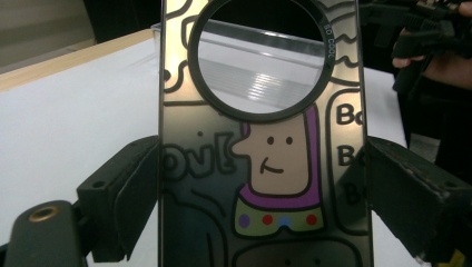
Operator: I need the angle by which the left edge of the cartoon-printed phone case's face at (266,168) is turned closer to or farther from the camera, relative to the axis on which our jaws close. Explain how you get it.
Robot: Normal (right, down, forward): x=-0.02, y=-0.10, z=-0.99
Line between the fingertips: x=1.00, y=0.00, z=0.00
Result: 1 degree farther
